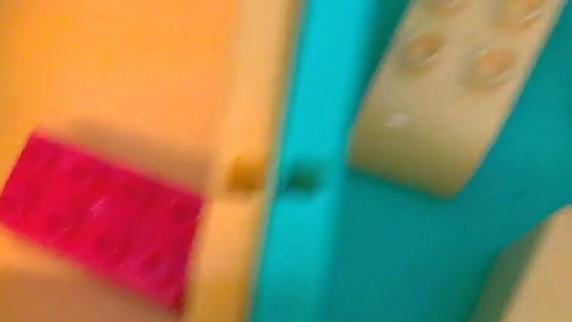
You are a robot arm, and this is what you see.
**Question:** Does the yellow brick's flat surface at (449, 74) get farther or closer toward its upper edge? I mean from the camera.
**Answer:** Farther.

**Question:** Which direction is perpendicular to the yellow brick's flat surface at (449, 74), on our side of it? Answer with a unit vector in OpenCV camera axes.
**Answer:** [0.05, -0.44, -0.90]

